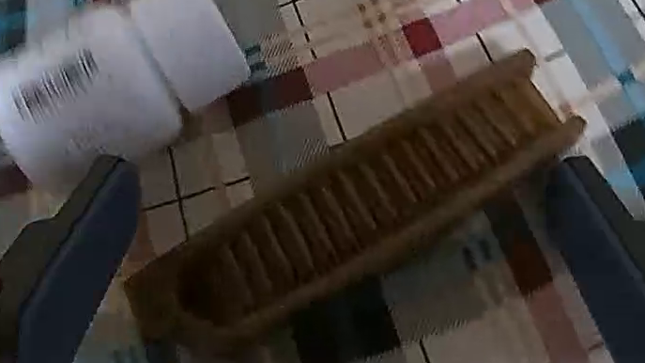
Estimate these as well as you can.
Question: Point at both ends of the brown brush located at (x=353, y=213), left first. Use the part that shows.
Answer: (x=142, y=328) and (x=553, y=78)

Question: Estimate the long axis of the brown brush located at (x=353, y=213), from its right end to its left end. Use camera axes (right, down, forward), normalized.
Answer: [-0.85, 0.52, -0.04]

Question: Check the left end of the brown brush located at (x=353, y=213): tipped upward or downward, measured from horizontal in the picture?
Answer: down

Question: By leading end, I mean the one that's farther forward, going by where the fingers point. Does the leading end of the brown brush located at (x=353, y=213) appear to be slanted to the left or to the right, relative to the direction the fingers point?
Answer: right

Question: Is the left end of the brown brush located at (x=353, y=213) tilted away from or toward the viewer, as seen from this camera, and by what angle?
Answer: 4 deg toward

